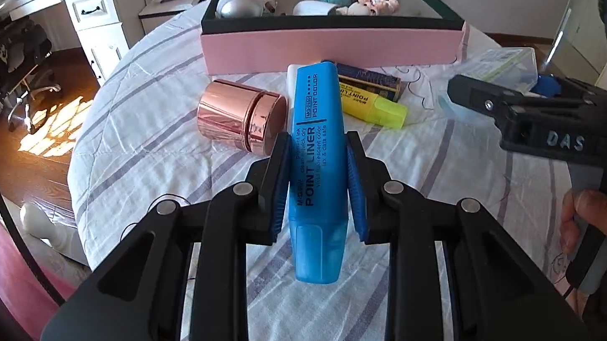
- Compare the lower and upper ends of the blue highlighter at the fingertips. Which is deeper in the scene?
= The upper end.
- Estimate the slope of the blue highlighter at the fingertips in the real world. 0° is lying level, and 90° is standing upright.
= 19°.
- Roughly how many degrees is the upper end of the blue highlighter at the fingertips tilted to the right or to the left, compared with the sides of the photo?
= 1° to the left.
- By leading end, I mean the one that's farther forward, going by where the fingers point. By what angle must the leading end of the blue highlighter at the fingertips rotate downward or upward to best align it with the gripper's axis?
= Turn it 43° downward.
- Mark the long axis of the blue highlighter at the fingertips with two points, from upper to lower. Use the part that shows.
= <314, 61> and <319, 284>
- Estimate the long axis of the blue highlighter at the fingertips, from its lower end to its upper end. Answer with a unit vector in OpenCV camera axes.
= x=0.00, y=-0.98, z=0.18
